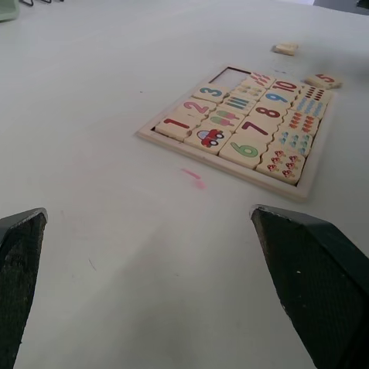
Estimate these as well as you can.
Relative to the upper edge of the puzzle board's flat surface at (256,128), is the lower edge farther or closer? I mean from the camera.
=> closer
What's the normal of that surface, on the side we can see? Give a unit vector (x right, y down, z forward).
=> [0.18, -0.73, -0.65]
